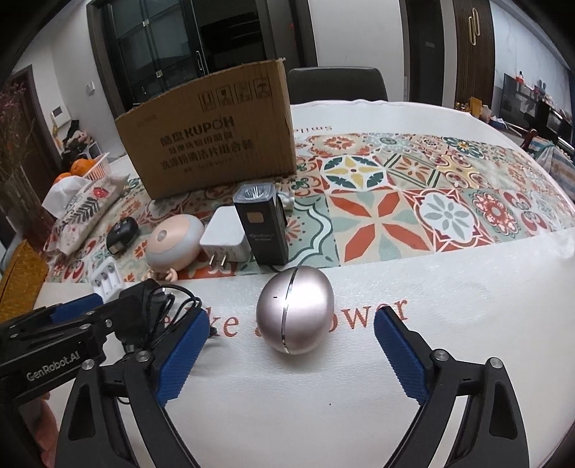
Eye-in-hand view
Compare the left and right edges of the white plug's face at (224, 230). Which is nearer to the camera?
Right.
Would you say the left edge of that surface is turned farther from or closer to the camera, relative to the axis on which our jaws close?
Farther.
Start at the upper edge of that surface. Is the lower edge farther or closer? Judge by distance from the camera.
Closer.
